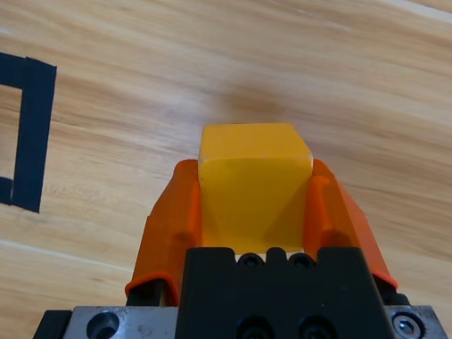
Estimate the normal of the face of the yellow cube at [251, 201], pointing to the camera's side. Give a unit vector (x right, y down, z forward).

x=-0.01, y=0.41, z=-0.91

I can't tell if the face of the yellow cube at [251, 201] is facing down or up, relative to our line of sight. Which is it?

Down.

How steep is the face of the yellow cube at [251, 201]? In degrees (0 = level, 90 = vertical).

7 degrees.

